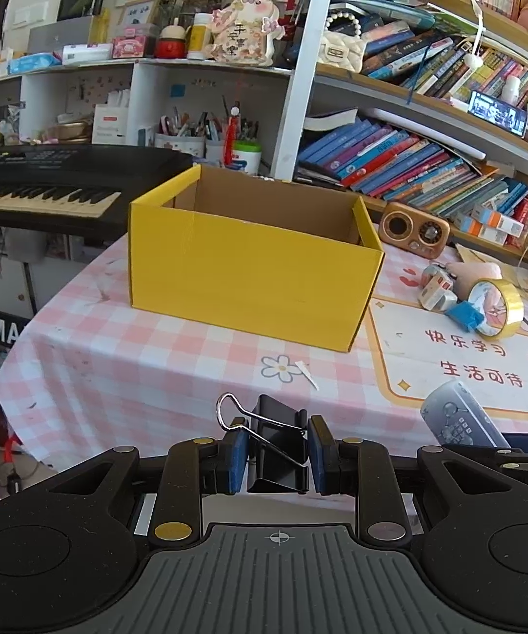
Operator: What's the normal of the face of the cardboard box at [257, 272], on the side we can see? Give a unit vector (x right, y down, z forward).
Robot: [-0.15, 0.54, -0.83]
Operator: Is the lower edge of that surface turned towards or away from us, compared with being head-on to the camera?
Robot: away
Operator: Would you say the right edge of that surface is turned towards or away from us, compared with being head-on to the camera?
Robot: towards
